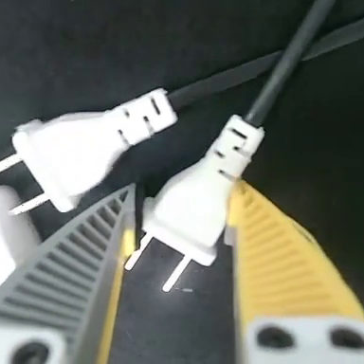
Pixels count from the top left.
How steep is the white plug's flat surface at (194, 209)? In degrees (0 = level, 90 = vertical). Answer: 11°.
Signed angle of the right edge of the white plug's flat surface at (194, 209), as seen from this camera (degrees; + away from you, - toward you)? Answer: 2
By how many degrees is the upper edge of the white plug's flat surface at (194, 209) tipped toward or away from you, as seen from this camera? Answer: Toward by 19°.
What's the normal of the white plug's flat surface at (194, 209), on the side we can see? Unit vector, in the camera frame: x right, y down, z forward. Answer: (0.01, 0.26, -0.97)
